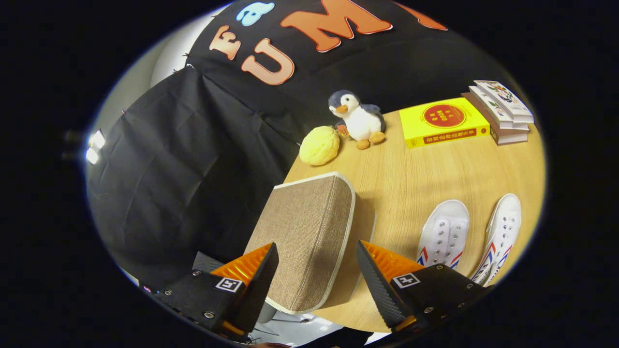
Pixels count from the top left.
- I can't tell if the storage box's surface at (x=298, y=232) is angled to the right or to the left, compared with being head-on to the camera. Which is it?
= left
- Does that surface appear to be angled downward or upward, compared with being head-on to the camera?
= up
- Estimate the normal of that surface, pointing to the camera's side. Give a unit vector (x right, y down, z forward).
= x=-0.64, y=-0.54, z=-0.55
